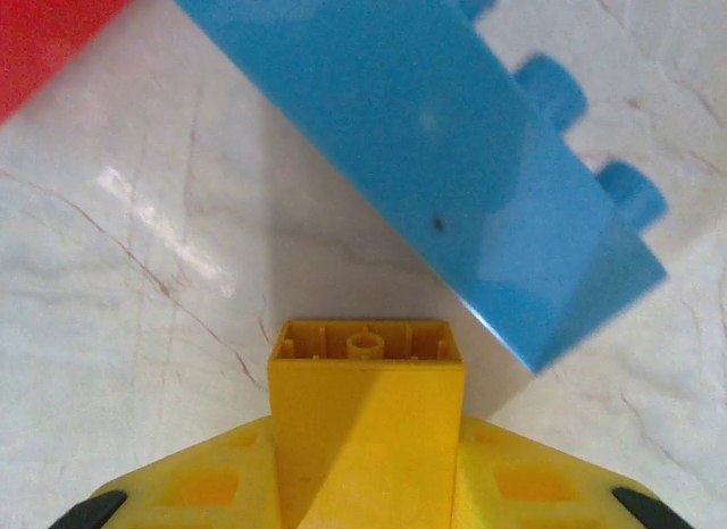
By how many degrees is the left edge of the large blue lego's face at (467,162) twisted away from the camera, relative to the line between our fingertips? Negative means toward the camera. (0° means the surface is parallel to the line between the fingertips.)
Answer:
2
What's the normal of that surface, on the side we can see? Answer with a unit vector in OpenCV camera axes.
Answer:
[-0.04, 0.33, -0.94]
